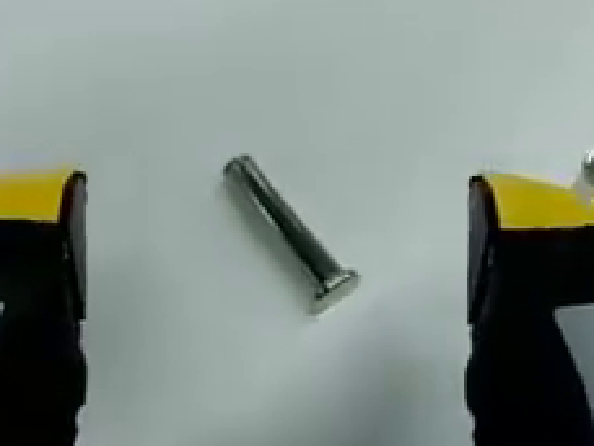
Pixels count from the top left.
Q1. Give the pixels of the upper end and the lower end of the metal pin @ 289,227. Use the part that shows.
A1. 234,157 and 346,295

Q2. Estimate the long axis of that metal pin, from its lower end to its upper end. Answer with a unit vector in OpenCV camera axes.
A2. [-0.57, -0.73, 0.36]

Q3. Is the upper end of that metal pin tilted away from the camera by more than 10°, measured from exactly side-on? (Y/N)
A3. Y

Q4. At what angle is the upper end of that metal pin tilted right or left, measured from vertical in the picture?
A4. 39° left.

